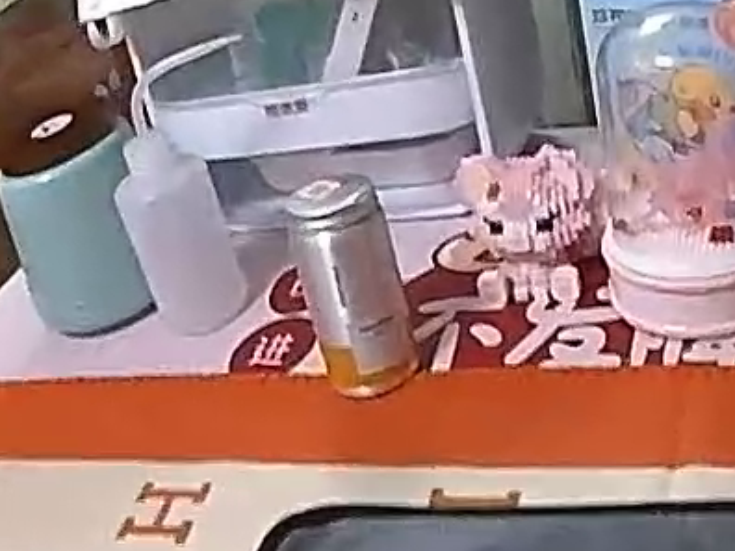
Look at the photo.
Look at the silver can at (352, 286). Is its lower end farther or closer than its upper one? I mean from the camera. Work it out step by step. Ends: lower (377, 395); upper (330, 177)
Axis, upper to lower (right, down, forward): x=0.20, y=0.90, z=0.38
Result: Farther.
